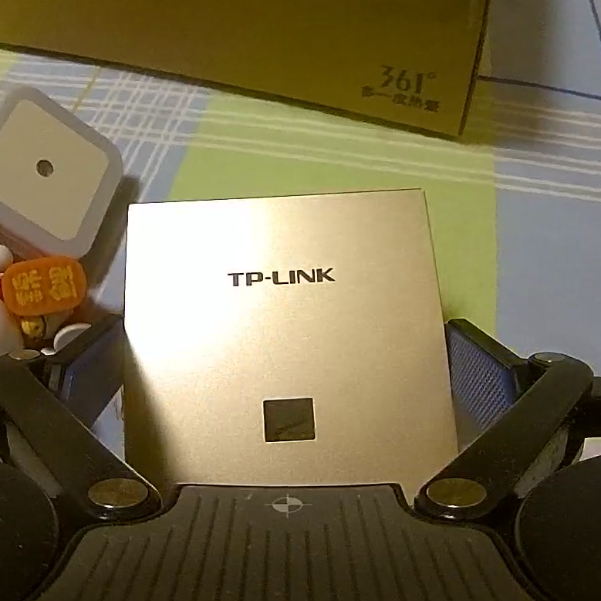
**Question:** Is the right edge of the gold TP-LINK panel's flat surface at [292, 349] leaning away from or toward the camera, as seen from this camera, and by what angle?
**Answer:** 0 deg.

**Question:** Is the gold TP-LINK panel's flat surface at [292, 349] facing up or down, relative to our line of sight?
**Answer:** Up.

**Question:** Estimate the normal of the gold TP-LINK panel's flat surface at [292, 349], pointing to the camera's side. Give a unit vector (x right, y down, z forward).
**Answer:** (0.02, -0.25, -0.97)

